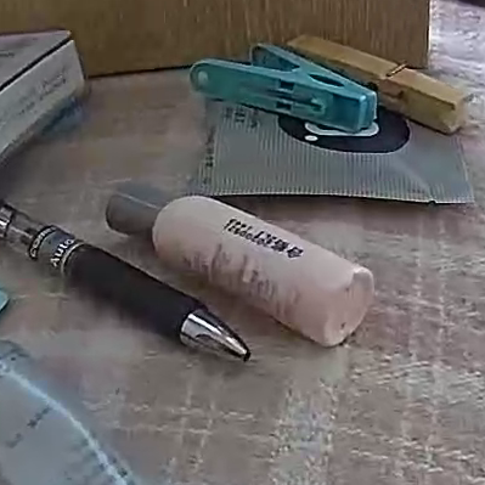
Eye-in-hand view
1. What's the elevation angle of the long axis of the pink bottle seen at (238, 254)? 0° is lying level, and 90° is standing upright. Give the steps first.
Ends: left (112, 194); right (360, 322)
Axis, right to left (right, down, forward): (-0.73, -0.39, 0.57)
Up: (-0.13, -0.70, -0.70)
Result: 1°
